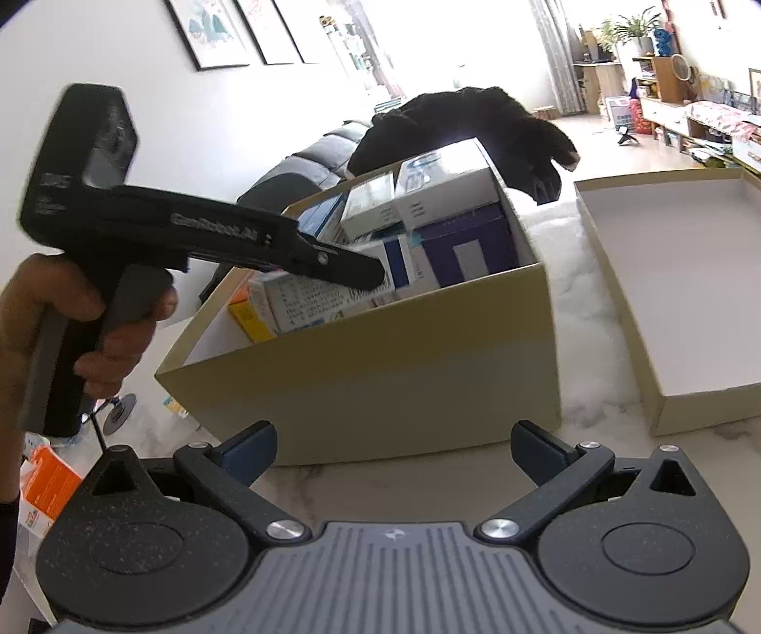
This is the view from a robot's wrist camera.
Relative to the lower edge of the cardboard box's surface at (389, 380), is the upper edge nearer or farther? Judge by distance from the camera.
nearer
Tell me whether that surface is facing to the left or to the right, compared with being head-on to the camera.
to the left
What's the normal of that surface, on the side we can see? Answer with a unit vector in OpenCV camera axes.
x=-0.13, y=0.60, z=-0.79
